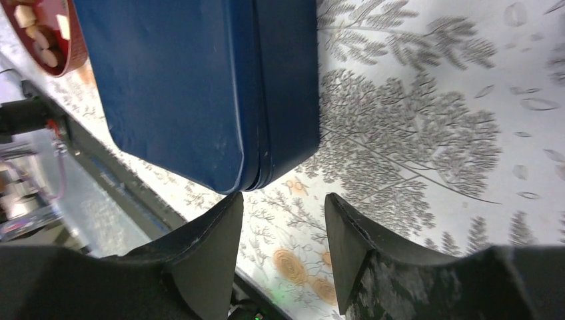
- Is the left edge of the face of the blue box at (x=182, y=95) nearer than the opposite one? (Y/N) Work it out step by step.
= Normal (right, down, forward): [-0.65, 0.27, -0.71]
Result: N
